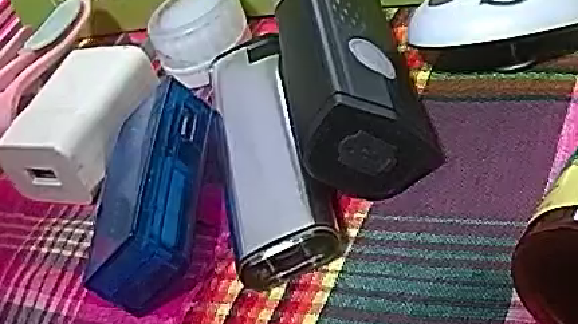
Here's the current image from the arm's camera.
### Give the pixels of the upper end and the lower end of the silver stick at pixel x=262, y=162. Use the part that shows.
x=237, y=45 and x=293, y=279

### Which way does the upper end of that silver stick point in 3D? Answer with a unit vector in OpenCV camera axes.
(-0.18, -0.60, 0.78)

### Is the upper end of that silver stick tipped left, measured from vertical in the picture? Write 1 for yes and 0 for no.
1

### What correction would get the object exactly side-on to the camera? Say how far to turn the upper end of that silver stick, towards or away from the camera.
turn it towards the camera by 53°

